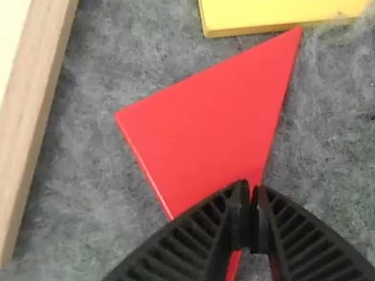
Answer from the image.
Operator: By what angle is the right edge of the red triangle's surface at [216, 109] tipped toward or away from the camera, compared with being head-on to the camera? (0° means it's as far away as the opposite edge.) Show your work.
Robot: Normal (right, down, forward): (0.03, -0.22, -0.97)
Result: 6 degrees away from the camera
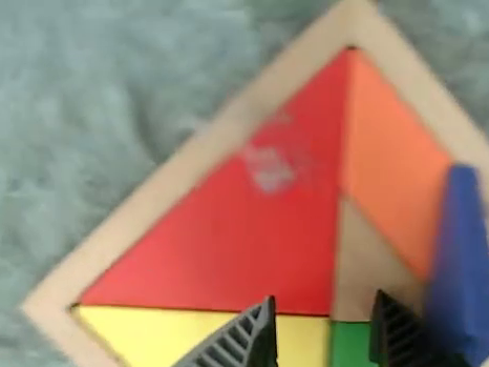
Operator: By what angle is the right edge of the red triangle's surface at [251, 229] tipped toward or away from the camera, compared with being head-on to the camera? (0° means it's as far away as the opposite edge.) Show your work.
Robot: Normal (right, down, forward): (-0.19, -0.02, -0.98)
Result: 10 degrees toward the camera
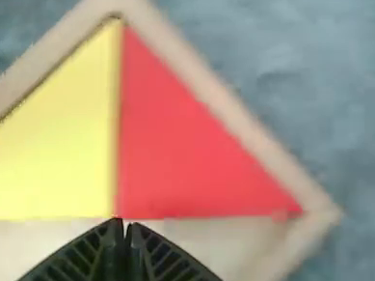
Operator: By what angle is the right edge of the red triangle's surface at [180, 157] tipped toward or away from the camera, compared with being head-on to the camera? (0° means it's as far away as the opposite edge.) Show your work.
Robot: Normal (right, down, forward): (0.16, -0.04, -0.99)
Result: 8 degrees away from the camera
